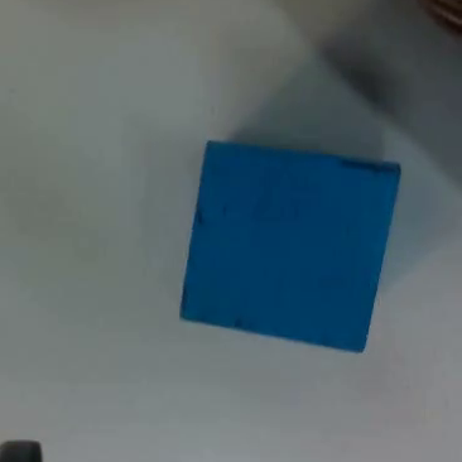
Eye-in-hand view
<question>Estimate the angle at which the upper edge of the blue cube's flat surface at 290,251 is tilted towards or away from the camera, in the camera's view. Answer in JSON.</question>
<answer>{"direction": "towards", "degrees": 6}</answer>
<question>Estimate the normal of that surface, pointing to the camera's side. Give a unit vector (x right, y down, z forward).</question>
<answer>(-0.11, 0.08, -0.99)</answer>
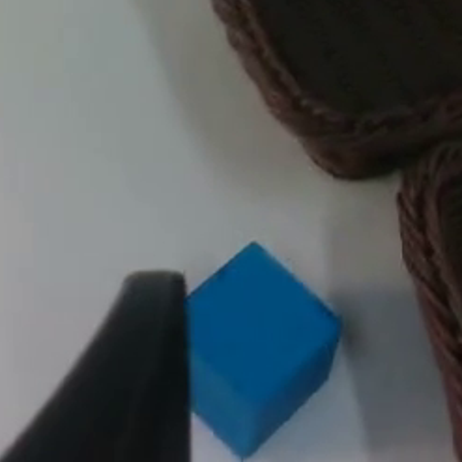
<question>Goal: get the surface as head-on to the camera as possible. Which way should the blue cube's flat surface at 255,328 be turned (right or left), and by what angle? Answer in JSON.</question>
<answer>{"turn": "left", "degrees": 5}</answer>
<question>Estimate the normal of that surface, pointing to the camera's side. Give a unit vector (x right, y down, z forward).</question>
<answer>(0.05, -0.54, -0.84)</answer>
